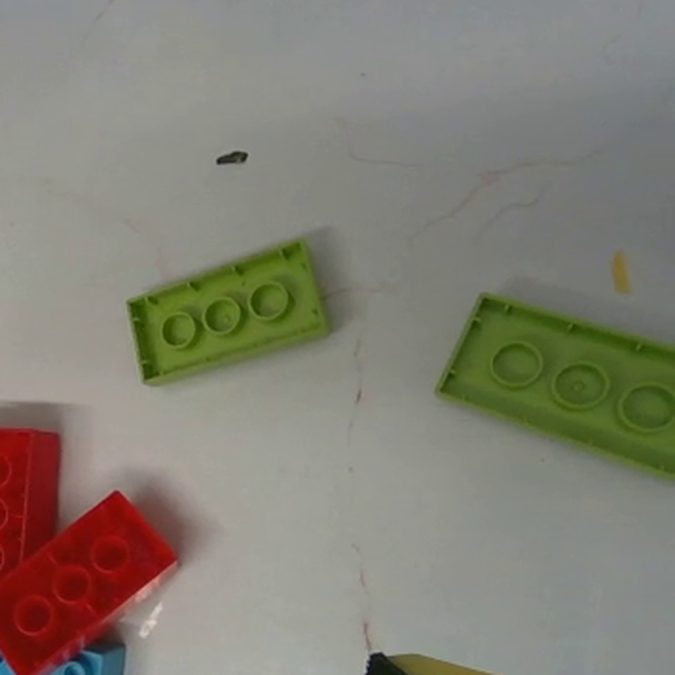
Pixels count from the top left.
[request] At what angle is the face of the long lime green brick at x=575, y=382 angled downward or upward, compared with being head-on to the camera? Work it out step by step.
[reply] Normal (right, down, forward): x=-0.24, y=-0.21, z=-0.95
Result: Up by 9°.
